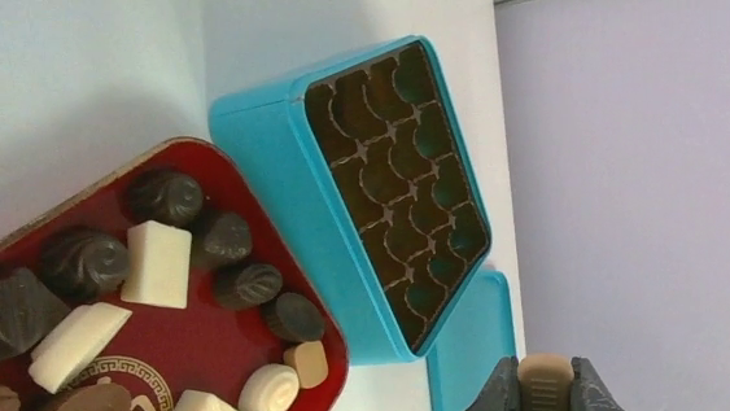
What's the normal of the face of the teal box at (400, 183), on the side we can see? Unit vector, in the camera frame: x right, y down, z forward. x=0.79, y=-0.15, z=-0.60
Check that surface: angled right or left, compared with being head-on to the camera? right
